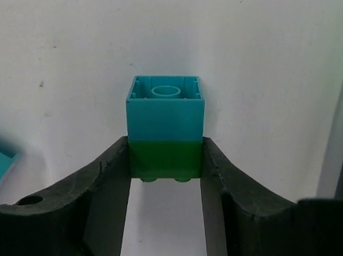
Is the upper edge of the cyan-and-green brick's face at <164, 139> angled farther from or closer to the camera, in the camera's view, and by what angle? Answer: closer to the camera by 28 deg
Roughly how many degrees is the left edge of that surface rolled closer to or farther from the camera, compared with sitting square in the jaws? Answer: closer to the camera by 2 deg
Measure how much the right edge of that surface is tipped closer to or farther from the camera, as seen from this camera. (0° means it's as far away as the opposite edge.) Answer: closer to the camera by 1 deg
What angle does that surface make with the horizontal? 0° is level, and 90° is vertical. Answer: 1 deg
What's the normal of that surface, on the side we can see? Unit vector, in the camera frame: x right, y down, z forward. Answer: (0.00, 0.43, -0.90)
